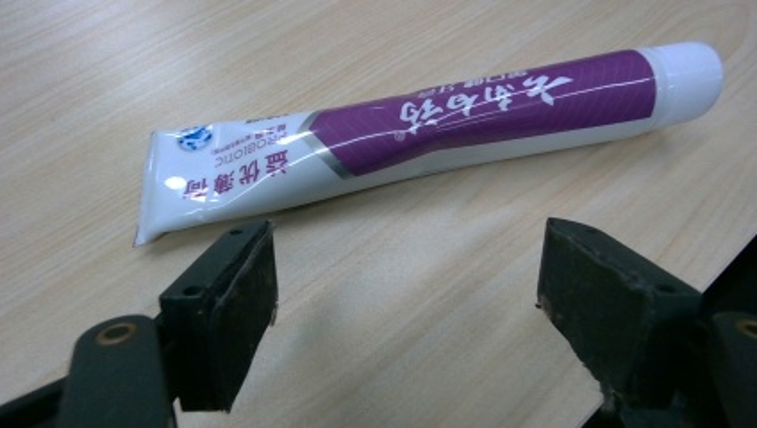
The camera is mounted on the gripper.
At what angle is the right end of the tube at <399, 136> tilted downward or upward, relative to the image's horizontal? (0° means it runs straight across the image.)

12 degrees upward

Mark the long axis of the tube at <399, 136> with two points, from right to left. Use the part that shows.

<722, 68> and <119, 197>

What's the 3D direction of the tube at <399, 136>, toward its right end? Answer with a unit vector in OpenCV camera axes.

(0.98, -0.20, -0.08)

